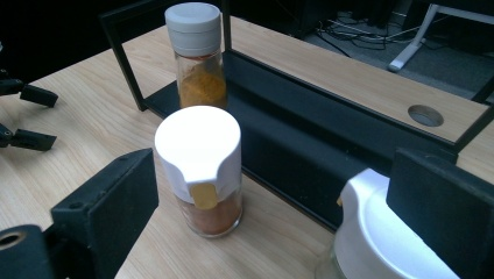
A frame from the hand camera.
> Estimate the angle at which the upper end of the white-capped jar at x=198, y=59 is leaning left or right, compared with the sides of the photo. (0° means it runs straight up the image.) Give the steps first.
Ends: upper x=192, y=2; lower x=203, y=111
Result: left by 5 degrees
